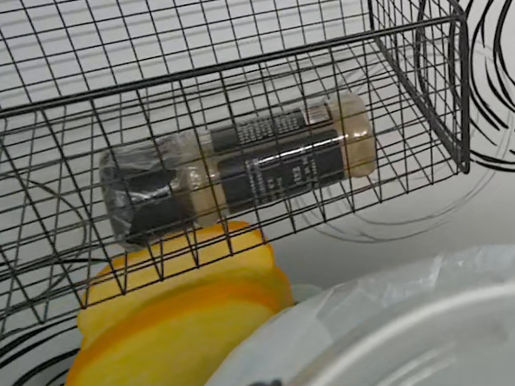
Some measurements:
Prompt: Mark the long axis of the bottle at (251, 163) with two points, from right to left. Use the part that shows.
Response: (372, 130) and (104, 203)

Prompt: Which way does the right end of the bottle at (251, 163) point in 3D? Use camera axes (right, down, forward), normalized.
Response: [0.97, -0.26, 0.03]

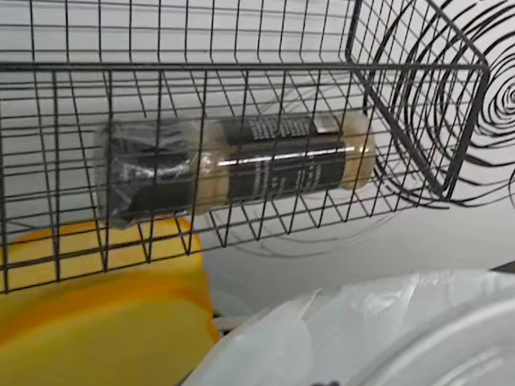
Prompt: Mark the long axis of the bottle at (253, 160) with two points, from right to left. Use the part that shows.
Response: (375, 147) and (100, 176)

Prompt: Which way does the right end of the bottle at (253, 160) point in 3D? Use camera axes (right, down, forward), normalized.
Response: [0.95, -0.10, 0.28]

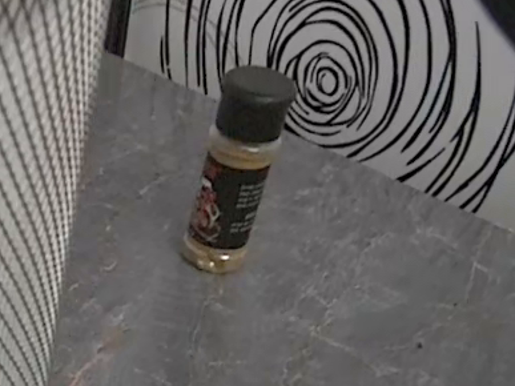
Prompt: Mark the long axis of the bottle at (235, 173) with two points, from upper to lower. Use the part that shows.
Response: (266, 67) and (207, 272)

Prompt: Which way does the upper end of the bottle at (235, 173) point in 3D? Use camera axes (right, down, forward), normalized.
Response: [0.25, -0.85, -0.46]

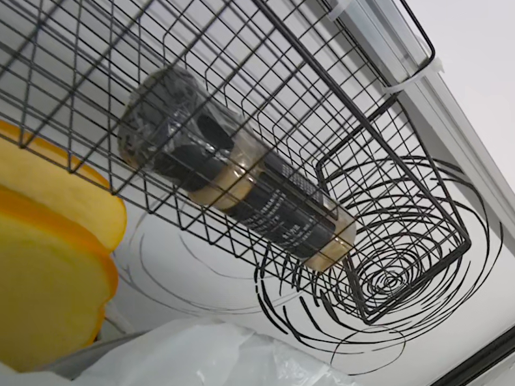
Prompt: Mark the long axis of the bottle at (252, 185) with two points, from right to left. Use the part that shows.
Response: (348, 253) and (130, 97)

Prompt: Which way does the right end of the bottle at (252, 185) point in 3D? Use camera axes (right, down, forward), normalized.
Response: [0.72, 0.48, 0.50]

